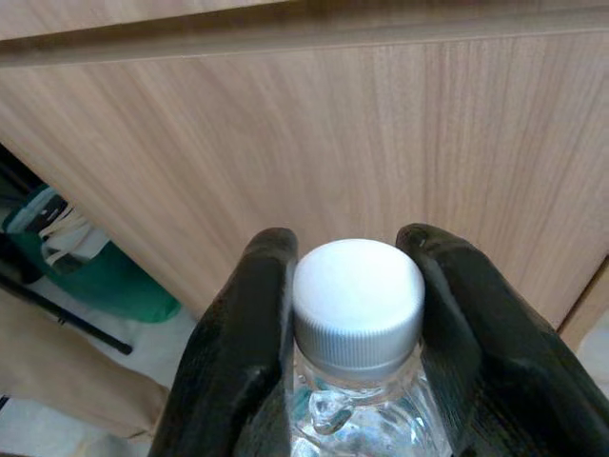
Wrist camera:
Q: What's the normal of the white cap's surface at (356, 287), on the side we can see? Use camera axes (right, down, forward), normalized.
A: (-0.08, -0.75, -0.65)
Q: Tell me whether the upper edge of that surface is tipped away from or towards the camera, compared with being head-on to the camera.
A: Away
